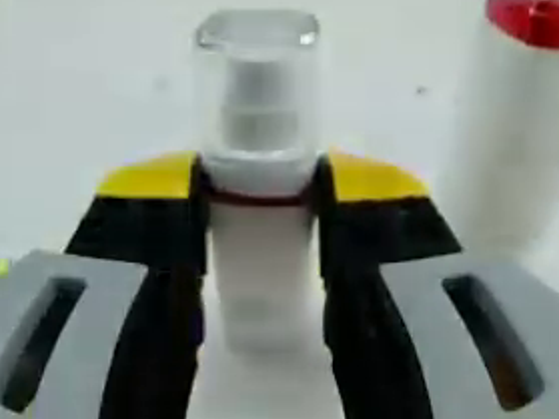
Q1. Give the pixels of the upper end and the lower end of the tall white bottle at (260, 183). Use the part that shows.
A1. (259, 11) and (262, 351)

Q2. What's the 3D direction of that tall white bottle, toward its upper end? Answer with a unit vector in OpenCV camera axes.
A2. (0.01, -0.79, -0.61)

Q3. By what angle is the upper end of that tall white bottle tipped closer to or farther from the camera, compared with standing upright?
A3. Farther by 6 degrees

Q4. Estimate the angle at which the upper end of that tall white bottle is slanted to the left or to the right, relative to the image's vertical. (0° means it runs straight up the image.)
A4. Left by 1 degree

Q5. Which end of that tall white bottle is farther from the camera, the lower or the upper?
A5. Lower

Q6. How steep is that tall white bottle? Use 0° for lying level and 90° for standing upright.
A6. 84 degrees

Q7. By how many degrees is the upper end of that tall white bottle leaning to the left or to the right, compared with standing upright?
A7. Left by 2 degrees

